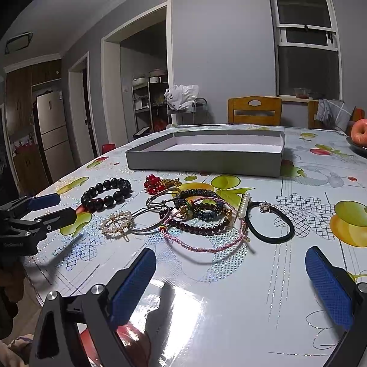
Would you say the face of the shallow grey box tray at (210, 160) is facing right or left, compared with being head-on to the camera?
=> left
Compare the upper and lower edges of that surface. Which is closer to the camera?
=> the upper edge
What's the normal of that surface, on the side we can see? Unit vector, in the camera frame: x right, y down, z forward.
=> x=-0.47, y=0.47, z=-0.75
